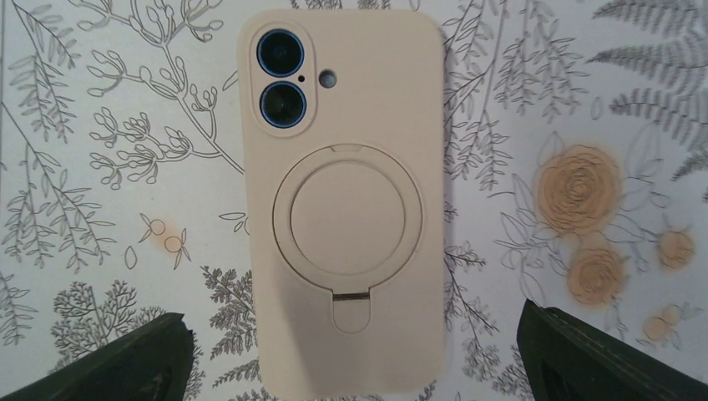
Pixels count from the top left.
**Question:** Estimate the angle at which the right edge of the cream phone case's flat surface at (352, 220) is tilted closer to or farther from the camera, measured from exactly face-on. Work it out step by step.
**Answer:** Normal (right, down, forward): [0.12, 0.12, -0.99]
Result: 7 degrees farther from the camera

